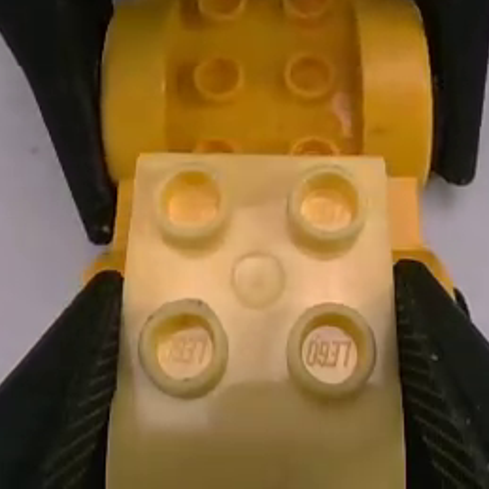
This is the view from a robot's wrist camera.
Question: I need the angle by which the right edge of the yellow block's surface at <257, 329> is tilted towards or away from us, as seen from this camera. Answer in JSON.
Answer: {"direction": "none", "degrees": 0}

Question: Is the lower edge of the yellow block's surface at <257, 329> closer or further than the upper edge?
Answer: Closer.

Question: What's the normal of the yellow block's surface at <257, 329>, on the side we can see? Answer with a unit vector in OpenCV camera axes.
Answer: x=-0.02, y=-0.24, z=-0.97

